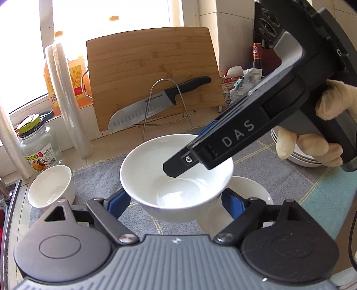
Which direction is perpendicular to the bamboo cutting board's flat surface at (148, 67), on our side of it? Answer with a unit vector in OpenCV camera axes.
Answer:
[0.30, 0.16, -0.94]
